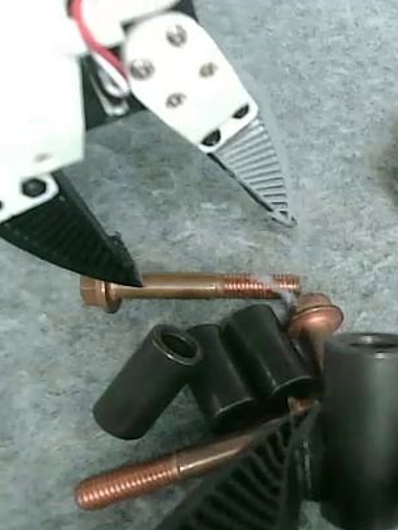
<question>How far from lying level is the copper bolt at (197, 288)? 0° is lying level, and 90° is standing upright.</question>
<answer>3°</answer>
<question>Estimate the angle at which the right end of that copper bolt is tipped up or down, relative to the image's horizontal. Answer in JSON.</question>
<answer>{"direction": "up", "degrees": 2}</answer>
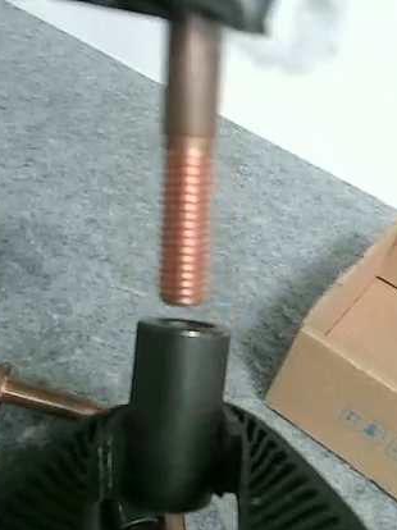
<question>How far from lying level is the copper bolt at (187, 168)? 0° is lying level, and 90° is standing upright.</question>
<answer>63°</answer>
